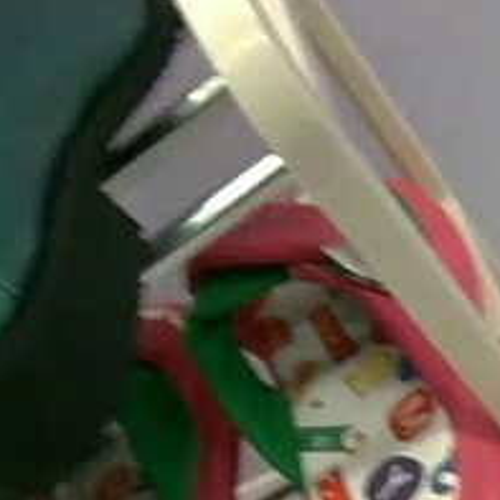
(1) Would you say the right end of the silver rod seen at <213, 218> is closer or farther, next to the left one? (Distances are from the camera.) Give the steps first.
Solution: Ends: right <286, 165>; left <140, 270>
Axis, left to right (right, down, forward): x=0.78, y=-0.55, z=-0.29
Result: Closer.
